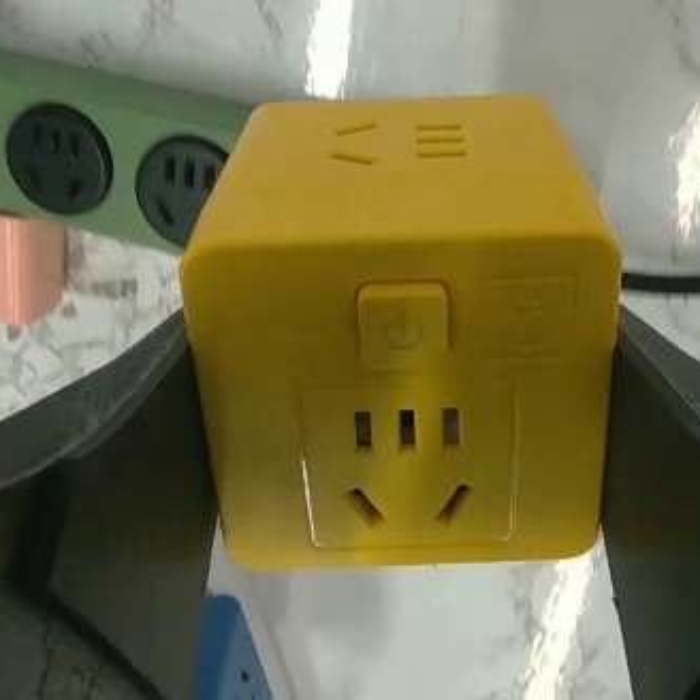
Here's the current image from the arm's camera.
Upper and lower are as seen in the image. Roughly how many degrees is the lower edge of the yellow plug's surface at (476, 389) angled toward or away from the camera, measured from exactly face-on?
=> 36 degrees away from the camera
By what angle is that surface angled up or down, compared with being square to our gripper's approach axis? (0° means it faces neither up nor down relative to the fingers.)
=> 27 degrees up
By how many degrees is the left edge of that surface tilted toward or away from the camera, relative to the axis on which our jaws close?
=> 0 degrees
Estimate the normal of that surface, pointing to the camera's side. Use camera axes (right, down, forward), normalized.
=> x=-0.06, y=0.54, z=-0.84
